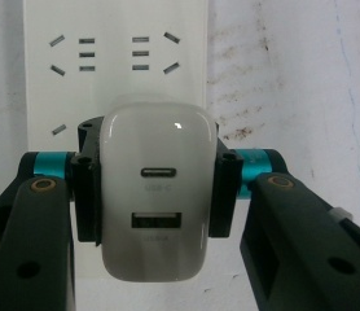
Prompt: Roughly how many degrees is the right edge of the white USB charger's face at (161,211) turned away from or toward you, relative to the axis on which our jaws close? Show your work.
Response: Normal (right, down, forward): x=0.19, y=0.22, z=-0.96
Line between the fingertips: x=0.98, y=0.01, z=0.21
Result: 0 degrees

